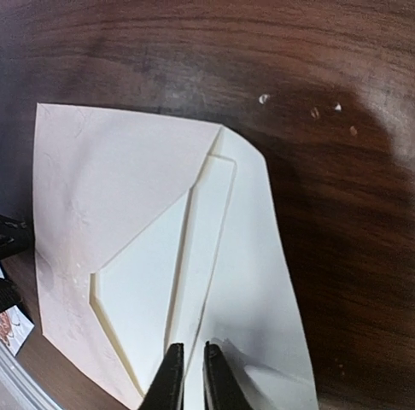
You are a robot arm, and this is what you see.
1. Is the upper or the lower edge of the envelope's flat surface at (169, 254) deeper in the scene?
Lower
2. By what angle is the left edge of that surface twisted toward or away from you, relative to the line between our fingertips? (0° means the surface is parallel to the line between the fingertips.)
Away by 29°
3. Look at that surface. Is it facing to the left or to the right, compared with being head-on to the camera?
Left
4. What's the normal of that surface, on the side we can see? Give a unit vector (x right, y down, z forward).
(-0.44, 0.16, -0.88)
